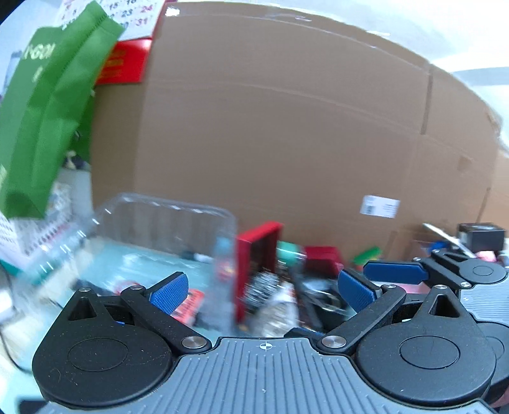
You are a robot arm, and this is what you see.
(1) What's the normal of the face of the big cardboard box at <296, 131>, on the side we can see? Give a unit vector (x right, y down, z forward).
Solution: x=-0.01, y=0.32, z=-0.95
